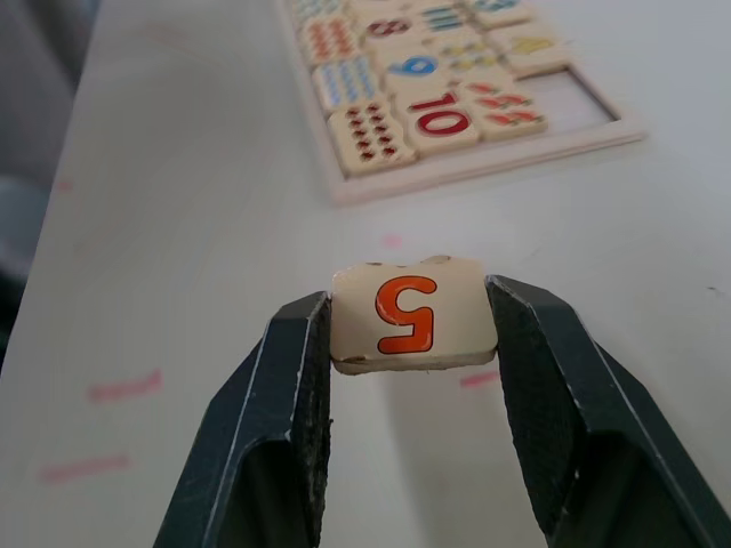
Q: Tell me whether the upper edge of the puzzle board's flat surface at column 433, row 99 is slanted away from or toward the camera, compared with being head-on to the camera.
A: Away
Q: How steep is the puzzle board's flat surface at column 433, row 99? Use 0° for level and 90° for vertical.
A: 1 deg
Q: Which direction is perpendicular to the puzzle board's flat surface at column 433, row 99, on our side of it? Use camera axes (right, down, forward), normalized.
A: [-0.06, -0.54, -0.84]
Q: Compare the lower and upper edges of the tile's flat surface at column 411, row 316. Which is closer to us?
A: The lower edge
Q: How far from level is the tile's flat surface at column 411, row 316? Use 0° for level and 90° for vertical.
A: 3 deg
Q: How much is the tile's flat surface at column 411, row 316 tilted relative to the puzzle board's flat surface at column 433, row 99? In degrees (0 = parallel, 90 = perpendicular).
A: 4 deg
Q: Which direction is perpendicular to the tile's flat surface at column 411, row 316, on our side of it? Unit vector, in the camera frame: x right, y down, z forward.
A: [-0.10, -0.49, -0.86]
